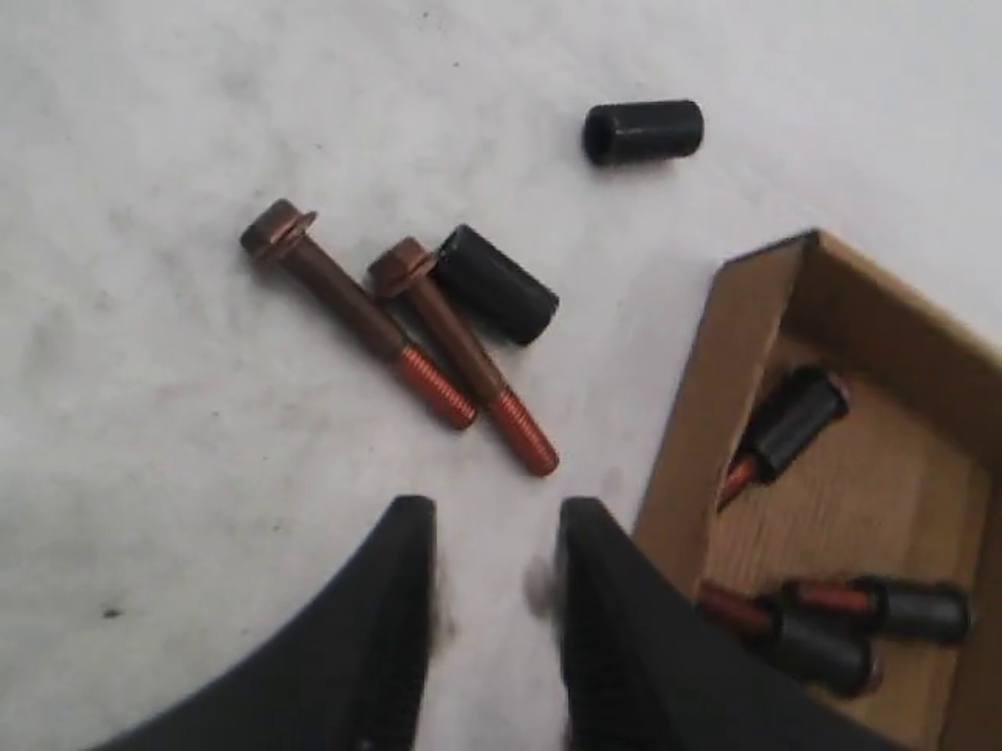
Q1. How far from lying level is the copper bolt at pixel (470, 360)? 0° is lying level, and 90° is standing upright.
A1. 7°

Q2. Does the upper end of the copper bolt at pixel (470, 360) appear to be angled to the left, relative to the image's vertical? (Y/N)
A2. Y

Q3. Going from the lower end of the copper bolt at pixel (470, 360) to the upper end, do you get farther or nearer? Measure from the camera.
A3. Nearer

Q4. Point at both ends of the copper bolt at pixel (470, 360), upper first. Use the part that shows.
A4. (389, 249) and (551, 472)

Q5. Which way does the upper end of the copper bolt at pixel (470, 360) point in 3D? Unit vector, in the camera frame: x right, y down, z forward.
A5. (-0.56, -0.78, -0.28)

